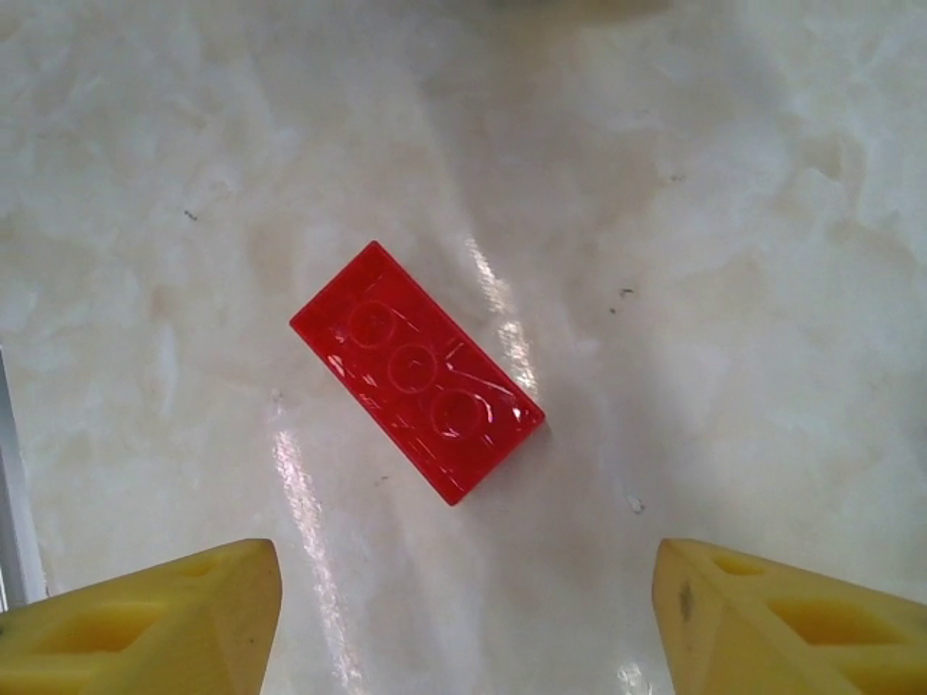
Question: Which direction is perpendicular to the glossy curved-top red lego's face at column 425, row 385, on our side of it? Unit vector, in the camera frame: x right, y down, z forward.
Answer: [-0.14, -0.16, -0.98]

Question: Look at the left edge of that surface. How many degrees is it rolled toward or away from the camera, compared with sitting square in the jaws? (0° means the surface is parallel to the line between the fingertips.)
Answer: 8 degrees away

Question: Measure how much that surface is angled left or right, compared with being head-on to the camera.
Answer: 12 degrees left

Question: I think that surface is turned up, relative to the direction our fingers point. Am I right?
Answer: yes

